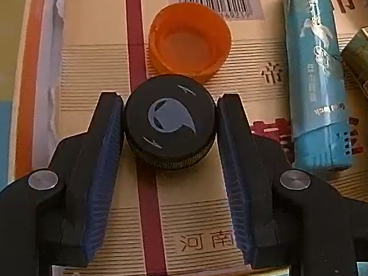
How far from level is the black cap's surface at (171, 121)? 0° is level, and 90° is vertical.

9 degrees

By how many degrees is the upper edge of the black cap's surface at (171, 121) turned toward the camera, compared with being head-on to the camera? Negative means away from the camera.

-15

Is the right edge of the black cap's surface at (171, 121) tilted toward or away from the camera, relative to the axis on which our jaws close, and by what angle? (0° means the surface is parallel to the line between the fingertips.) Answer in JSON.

{"direction": "none", "degrees": 0}

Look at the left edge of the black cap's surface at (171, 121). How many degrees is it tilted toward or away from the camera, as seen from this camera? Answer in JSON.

{"direction": "toward", "degrees": 1}

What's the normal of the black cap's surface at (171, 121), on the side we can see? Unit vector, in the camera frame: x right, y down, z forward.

x=0.04, y=-0.22, z=-0.97

